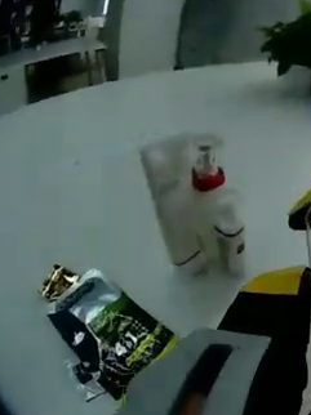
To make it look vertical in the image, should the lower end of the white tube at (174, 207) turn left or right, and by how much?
Turn it 12 degrees left
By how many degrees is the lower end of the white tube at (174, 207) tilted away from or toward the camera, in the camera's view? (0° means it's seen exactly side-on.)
40 degrees away
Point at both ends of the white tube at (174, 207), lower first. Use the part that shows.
(191, 275) and (163, 138)
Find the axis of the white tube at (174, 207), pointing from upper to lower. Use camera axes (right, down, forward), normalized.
[0.19, 0.78, 0.60]
